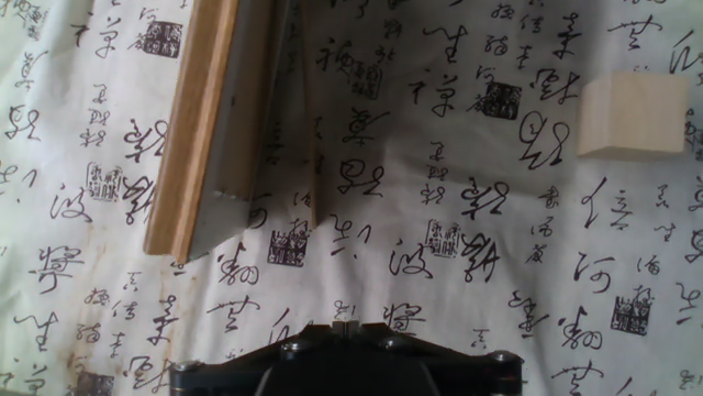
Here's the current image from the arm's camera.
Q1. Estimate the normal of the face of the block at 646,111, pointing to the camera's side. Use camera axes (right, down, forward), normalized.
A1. (-0.03, -0.05, -1.00)

